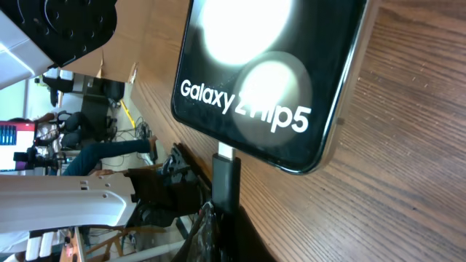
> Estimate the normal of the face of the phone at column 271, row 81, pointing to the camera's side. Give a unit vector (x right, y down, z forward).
[-0.64, -0.02, -0.77]
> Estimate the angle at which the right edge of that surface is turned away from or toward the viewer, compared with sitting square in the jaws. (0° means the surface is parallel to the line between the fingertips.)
40° toward
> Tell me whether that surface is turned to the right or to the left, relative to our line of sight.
Left
